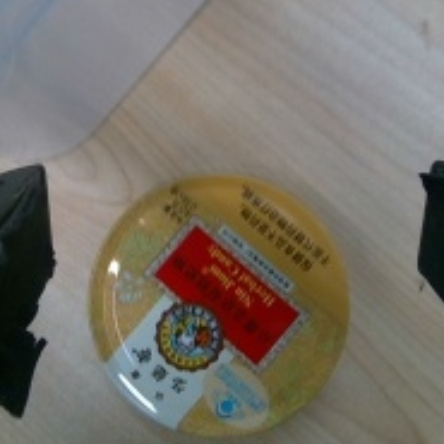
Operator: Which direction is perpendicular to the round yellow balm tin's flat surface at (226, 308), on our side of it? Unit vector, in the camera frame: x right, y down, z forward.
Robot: (0.01, 0.03, -1.00)
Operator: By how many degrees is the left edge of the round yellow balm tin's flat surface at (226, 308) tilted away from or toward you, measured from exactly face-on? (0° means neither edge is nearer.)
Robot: 1 degree toward me
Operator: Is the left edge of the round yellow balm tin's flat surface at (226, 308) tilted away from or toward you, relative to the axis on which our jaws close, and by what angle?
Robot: 3 degrees away from me
